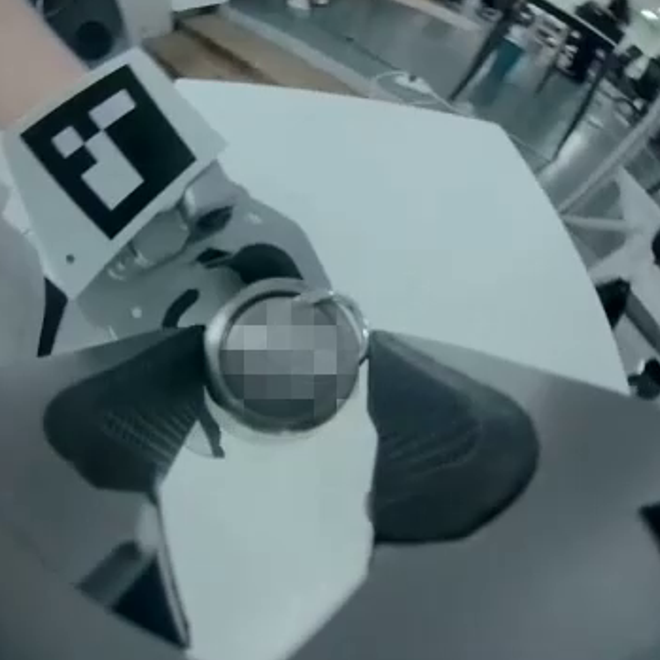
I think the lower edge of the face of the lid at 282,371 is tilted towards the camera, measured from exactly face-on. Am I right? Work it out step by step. Normal (right, down, forward): [0.17, 0.12, -0.98]
Result: no
